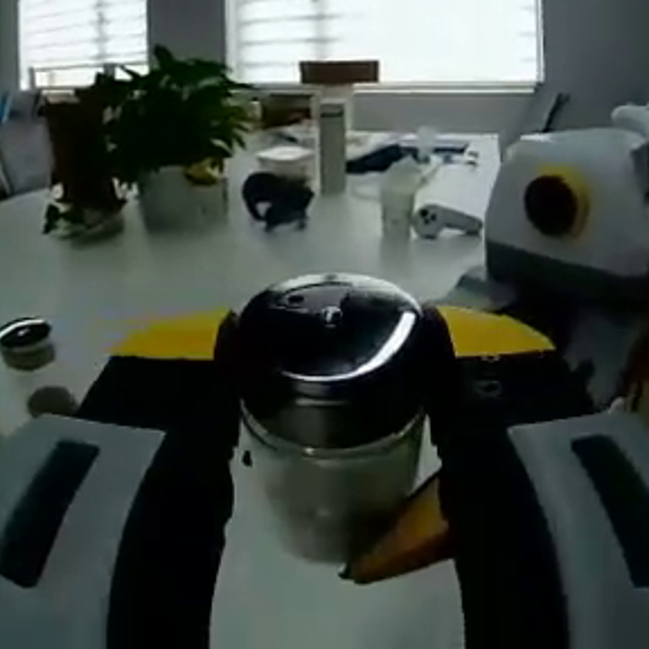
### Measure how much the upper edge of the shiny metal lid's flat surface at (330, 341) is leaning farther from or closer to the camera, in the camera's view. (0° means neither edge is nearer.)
Farther from the camera by 48°

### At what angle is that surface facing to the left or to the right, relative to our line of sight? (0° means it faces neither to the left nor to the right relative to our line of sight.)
To the left by 2°

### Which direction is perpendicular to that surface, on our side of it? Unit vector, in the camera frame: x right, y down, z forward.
[-0.03, -0.76, -0.65]

